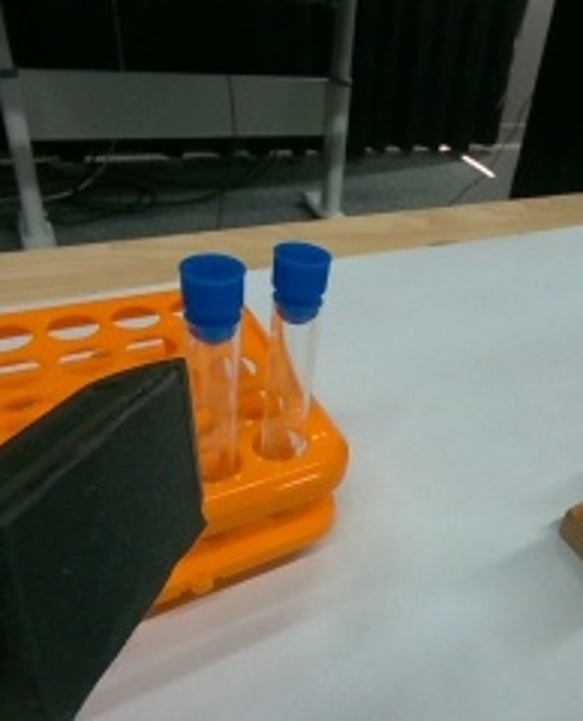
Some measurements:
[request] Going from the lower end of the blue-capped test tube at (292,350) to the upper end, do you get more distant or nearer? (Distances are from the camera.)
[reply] nearer
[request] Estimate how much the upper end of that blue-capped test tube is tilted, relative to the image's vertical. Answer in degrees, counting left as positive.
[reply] -7
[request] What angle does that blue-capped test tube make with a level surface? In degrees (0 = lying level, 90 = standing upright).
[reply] 87°
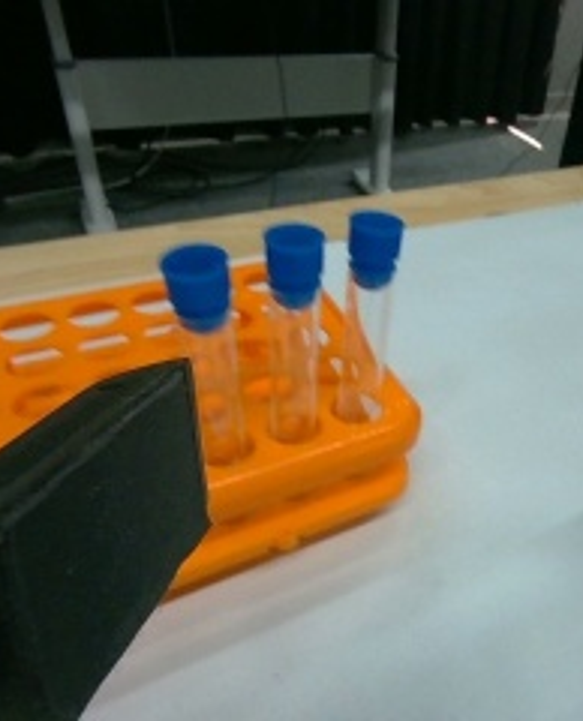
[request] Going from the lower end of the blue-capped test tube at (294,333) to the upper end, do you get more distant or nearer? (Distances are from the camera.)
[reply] nearer
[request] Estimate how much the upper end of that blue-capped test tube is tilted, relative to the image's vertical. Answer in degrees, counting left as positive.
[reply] 1
